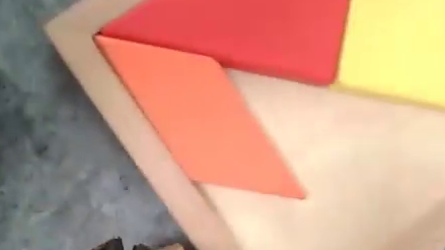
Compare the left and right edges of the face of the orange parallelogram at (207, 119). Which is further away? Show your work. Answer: Normal (right, down, forward): x=0.27, y=-0.07, z=-0.96
Result: right
